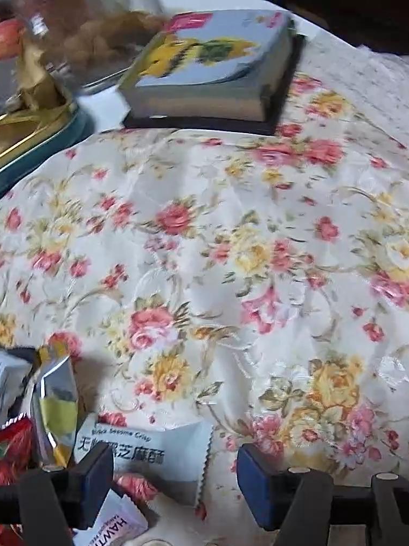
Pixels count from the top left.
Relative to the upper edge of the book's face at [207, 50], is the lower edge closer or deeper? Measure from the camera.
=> closer
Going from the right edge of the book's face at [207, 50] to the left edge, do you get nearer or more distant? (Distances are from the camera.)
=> more distant
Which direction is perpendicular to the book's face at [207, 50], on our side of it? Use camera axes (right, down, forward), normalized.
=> x=-0.24, y=-0.48, z=-0.84
